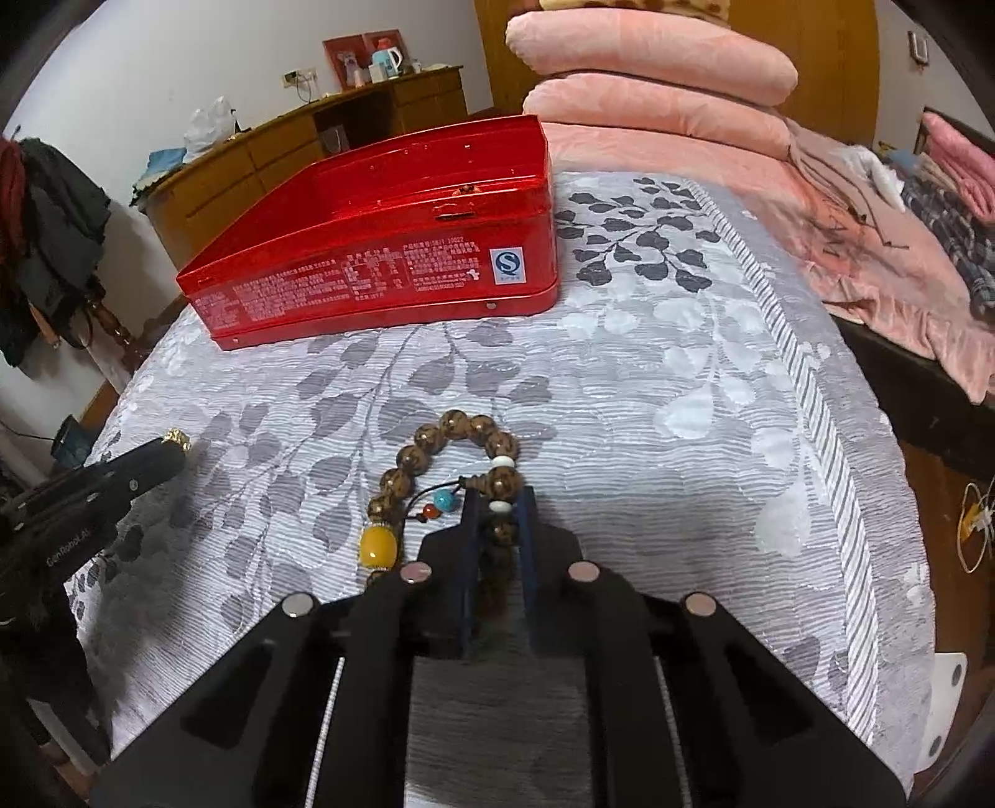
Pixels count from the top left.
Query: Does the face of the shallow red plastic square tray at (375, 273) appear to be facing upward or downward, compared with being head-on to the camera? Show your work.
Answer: Normal (right, down, forward): x=-0.07, y=0.78, z=-0.62
Result: down
